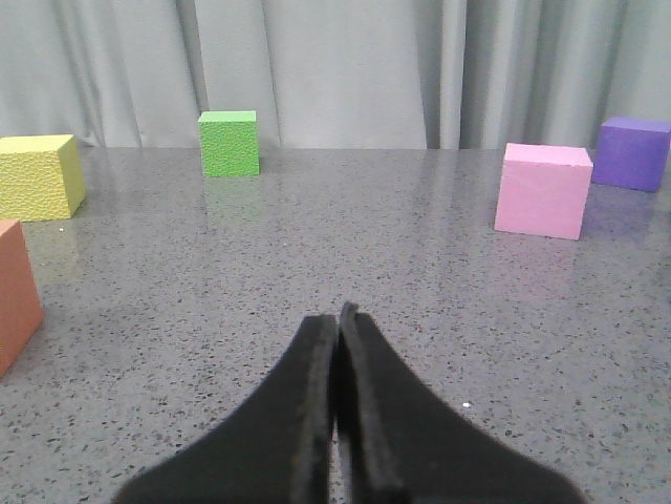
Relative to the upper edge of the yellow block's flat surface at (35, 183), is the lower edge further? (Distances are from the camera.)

yes

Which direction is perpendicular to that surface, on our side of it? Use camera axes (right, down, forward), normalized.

[0.27, 0.43, -0.86]

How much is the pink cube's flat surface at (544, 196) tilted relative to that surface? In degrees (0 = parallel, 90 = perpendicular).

36 deg

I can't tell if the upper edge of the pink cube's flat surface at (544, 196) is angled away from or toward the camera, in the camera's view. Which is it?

toward the camera

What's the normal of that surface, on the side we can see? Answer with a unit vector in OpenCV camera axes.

[-0.34, 0.40, -0.85]

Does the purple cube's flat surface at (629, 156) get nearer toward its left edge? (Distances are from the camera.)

no

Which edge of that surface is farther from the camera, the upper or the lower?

the lower edge

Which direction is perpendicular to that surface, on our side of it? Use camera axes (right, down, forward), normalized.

[-0.60, 0.34, -0.72]

